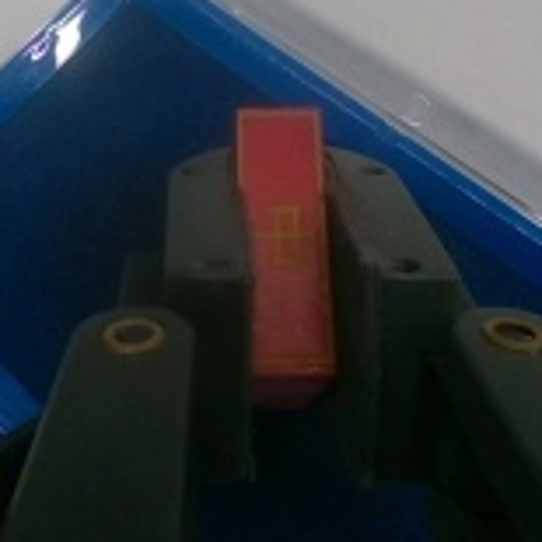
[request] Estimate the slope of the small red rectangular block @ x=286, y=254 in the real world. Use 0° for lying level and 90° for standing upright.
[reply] 1°
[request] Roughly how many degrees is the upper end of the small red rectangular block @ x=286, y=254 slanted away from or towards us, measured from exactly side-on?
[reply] away by 19°
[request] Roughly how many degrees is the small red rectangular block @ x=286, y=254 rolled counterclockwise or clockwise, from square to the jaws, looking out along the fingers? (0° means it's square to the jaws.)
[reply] CCW by 2°
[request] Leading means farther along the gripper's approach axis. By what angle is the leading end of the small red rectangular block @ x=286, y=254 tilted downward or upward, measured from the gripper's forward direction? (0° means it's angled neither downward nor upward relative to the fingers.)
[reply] up by 48°
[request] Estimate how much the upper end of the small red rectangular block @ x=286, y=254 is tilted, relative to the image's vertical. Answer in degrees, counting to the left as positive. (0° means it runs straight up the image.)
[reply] 4
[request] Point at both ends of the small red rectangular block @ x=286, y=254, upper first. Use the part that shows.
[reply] x=276, y=107 and x=296, y=407
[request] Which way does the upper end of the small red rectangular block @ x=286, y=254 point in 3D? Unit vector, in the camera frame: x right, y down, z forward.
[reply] [-0.05, -0.96, 0.29]
